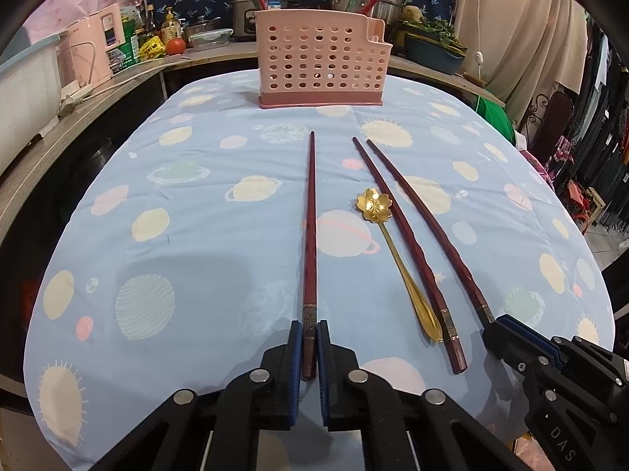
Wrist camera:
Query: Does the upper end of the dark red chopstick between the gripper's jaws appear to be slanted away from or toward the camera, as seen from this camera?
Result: away from the camera
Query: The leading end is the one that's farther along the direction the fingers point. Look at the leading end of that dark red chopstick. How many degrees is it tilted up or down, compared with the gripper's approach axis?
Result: up by 40 deg
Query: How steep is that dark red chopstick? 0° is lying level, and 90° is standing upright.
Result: 1 deg
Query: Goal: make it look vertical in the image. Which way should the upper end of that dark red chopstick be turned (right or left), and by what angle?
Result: turn it left by 1 deg
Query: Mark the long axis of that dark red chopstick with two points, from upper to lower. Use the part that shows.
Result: x=312, y=131 and x=308, y=379
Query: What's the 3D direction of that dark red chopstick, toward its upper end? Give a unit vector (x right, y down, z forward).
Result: (0.00, -0.76, 0.65)
